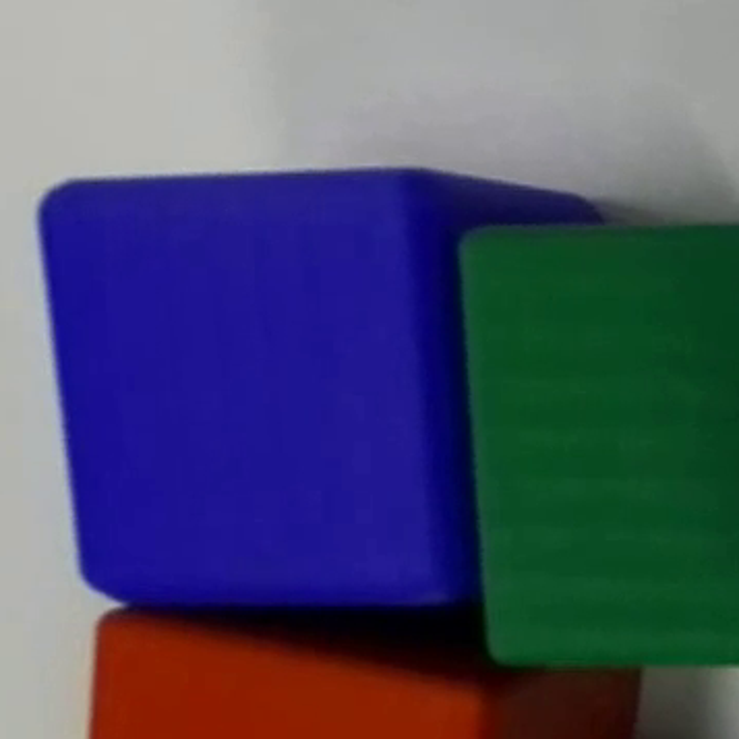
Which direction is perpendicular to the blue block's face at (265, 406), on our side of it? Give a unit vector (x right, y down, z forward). [-0.51, 0.07, -0.86]
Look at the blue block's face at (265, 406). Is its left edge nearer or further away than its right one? Further away
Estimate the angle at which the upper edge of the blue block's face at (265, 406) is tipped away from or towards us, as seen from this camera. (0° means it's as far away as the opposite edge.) Towards by 7°
